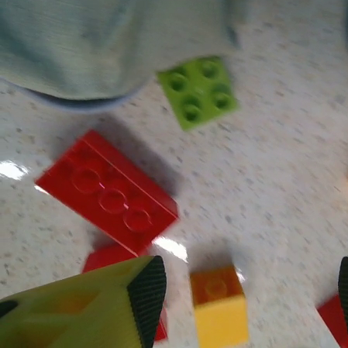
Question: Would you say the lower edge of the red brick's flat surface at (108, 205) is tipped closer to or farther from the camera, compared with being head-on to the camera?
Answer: farther

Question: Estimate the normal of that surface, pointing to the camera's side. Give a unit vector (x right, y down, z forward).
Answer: x=0.08, y=0.33, z=-0.94

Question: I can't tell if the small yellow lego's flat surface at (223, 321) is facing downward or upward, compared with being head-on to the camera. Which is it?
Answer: down

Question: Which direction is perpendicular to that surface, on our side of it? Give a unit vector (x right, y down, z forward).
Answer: x=0.04, y=0.34, z=-0.94

